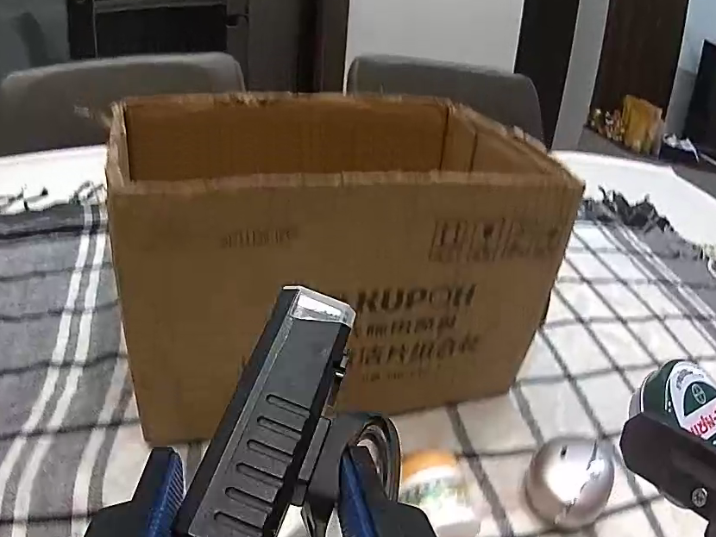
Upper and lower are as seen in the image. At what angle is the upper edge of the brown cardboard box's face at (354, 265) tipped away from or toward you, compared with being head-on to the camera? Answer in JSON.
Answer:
{"direction": "toward", "degrees": 34}
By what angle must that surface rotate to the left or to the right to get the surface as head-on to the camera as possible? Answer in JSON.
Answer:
{"turn": "left", "degrees": 23}
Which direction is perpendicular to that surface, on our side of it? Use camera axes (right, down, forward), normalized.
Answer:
[0.33, 0.53, -0.78]
